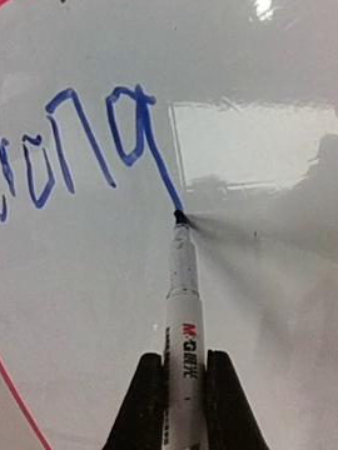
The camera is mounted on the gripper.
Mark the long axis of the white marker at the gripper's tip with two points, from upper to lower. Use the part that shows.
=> (182,210) and (187,449)
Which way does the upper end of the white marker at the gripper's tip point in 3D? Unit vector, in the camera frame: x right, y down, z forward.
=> (0.02, -0.48, 0.88)
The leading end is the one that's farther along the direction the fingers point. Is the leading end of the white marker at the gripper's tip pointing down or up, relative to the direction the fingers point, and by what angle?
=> 8 degrees down
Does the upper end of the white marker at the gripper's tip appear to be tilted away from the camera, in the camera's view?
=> yes
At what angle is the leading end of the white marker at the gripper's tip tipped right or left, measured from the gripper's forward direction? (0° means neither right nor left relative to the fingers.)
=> 1 degree left
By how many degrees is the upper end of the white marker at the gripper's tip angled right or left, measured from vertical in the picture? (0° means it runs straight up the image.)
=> 1 degree left
